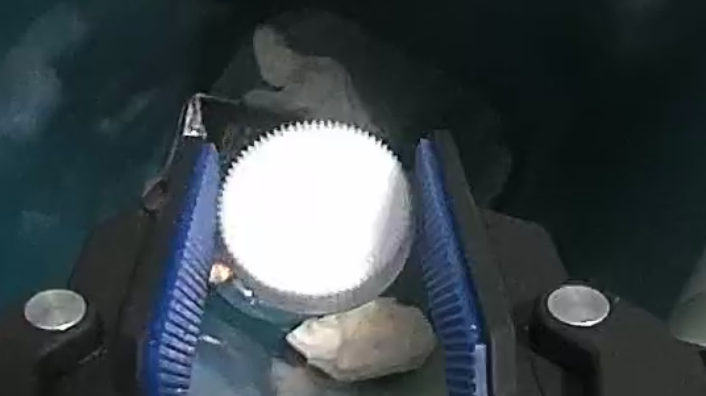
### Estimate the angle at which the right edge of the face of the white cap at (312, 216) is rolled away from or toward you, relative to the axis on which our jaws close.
0 degrees

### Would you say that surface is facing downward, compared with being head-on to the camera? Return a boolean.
false

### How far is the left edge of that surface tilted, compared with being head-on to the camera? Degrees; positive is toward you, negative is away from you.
0

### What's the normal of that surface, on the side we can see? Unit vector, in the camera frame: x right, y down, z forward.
x=0.04, y=-0.29, z=-0.96

